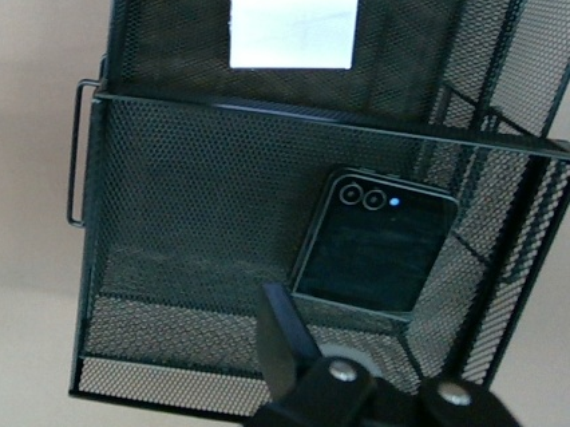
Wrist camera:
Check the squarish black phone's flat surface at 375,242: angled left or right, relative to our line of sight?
right
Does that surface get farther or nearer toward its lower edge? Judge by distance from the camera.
farther
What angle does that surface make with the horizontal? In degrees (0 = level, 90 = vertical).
3 degrees
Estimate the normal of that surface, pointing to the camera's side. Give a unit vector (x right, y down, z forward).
[0.13, 0.48, -0.87]
